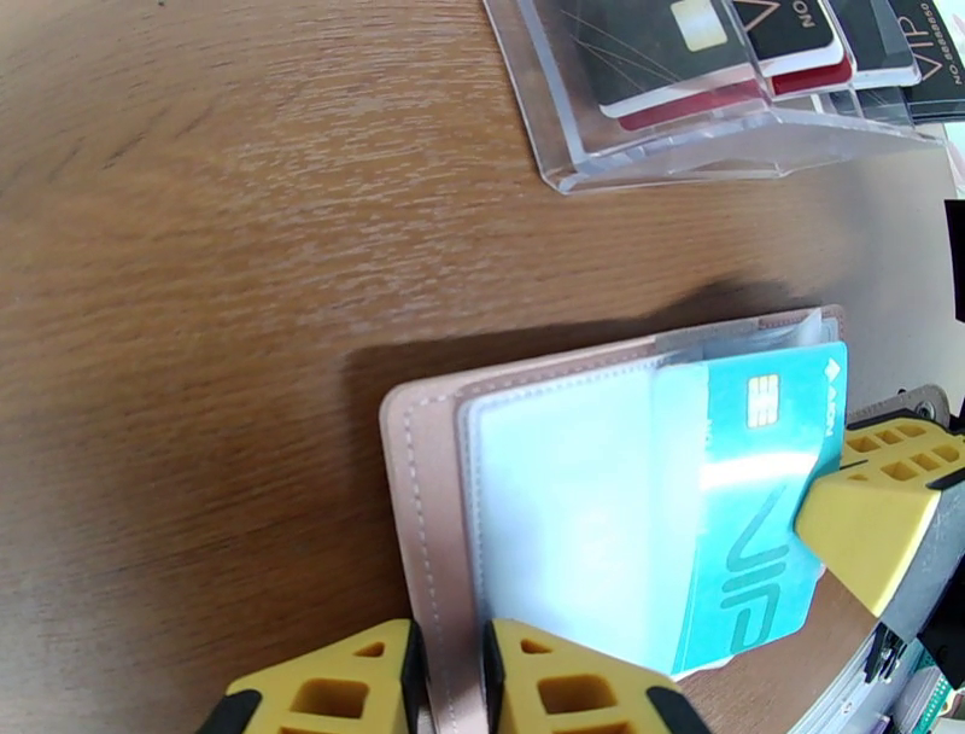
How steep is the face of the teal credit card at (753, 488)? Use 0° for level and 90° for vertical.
21 degrees

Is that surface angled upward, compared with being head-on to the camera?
no

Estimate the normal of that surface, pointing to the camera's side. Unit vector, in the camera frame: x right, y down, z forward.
[0.05, 0.12, -0.99]

